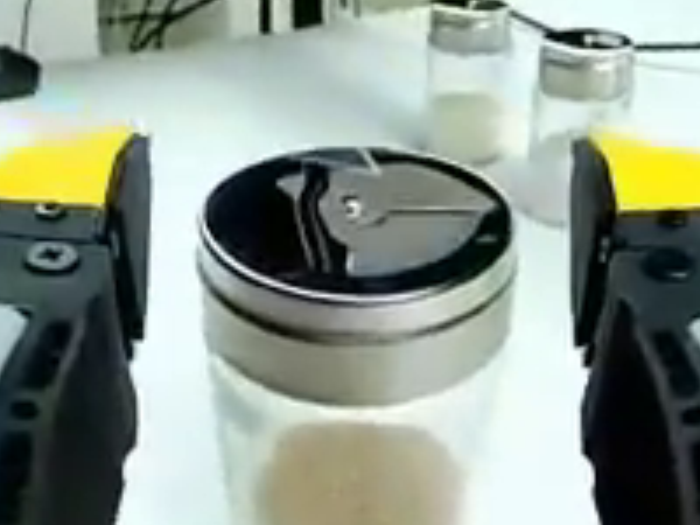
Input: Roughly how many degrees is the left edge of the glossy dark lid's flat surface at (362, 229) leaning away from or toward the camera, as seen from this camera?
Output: Away from the camera by 1°
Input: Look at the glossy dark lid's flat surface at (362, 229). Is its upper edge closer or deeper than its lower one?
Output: Deeper
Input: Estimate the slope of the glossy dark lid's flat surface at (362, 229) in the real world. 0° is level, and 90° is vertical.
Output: 2°
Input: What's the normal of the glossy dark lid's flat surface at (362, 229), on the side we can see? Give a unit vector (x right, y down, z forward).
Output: (-0.01, -0.80, -0.59)
